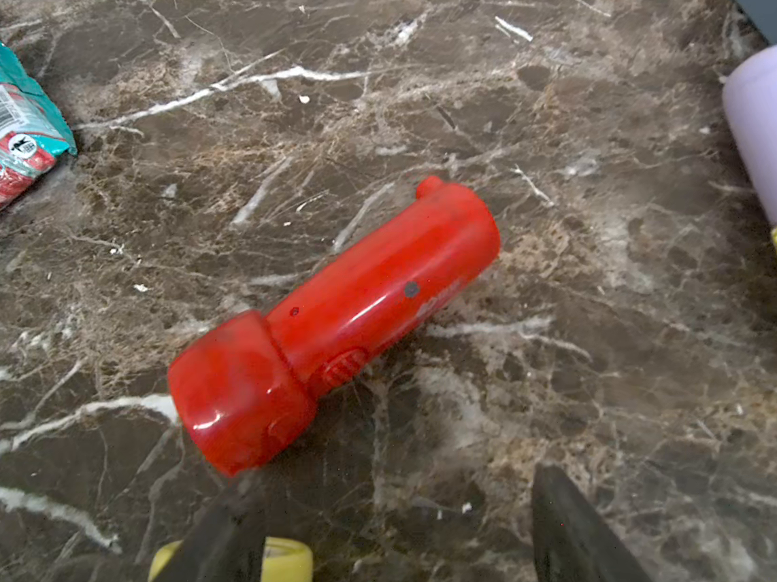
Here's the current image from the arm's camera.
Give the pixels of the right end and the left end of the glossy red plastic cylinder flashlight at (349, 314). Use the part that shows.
(484, 202) and (193, 442)
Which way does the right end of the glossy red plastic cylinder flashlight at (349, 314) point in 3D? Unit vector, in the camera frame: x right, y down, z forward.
x=0.78, y=-0.60, z=0.19
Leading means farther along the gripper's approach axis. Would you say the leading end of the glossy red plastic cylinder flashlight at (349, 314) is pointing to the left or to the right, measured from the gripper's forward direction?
to the right
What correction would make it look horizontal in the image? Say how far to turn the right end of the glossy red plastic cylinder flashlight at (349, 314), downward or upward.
turn it downward by 40 degrees
